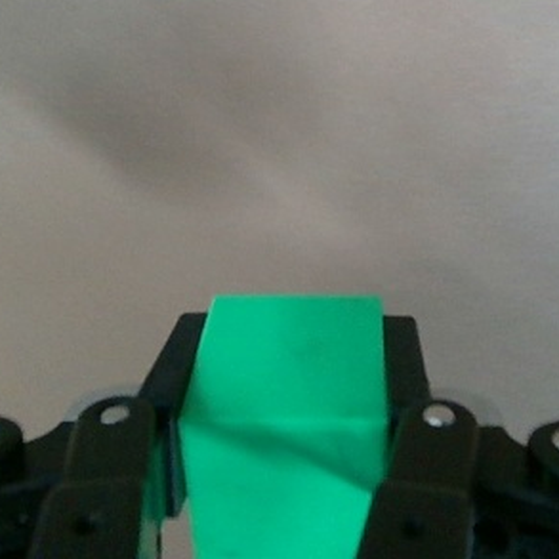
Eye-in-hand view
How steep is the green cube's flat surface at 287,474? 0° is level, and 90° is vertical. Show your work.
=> Normal (right, down, forward): (-0.04, 0.54, -0.84)
Up: (-0.13, 0.42, -0.90)
Result: 9 degrees.
